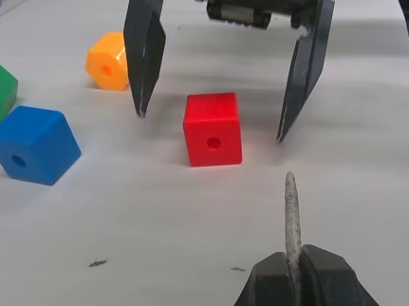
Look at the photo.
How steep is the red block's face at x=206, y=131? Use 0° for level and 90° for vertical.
87°

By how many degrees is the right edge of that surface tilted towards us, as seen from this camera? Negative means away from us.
3

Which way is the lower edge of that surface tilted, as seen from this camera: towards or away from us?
Away from us

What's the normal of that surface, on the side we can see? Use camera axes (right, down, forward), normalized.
x=-0.05, y=0.56, z=-0.82

